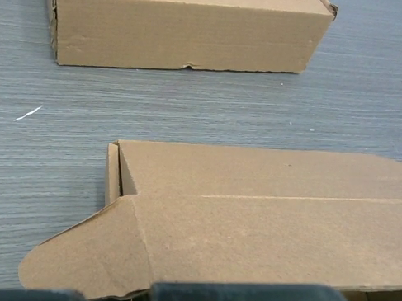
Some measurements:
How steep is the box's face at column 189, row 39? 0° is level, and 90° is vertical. 86 degrees
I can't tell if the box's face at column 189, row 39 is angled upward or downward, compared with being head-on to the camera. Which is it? down
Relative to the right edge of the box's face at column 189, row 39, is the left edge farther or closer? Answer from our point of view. closer
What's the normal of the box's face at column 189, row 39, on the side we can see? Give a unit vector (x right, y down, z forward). (0.33, 0.73, -0.60)
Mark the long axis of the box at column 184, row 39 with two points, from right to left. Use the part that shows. column 328, row 43 and column 51, row 37
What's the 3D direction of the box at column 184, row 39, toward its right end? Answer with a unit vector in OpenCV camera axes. (0.90, -0.05, 0.43)
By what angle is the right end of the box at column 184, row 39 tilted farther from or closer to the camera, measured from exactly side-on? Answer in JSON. {"direction": "farther", "degrees": 26}
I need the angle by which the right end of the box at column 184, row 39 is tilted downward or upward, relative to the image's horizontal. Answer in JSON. {"direction": "down", "degrees": 1}
